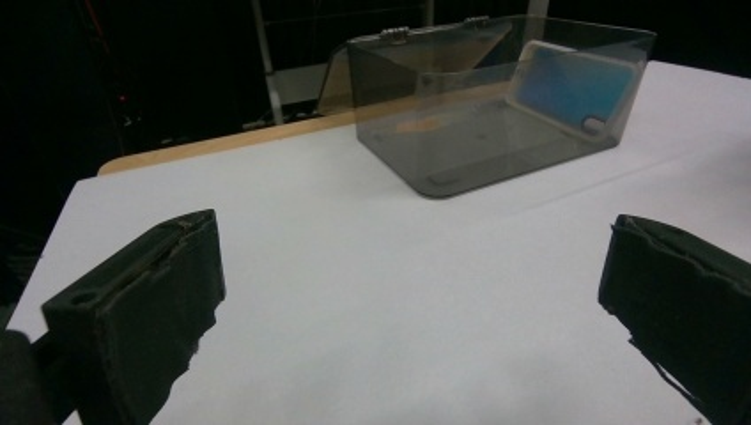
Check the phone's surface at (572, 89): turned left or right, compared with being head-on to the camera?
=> right
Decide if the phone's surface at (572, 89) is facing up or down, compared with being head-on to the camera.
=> down
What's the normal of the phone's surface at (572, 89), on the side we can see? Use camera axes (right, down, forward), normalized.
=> (0.41, 0.51, -0.75)
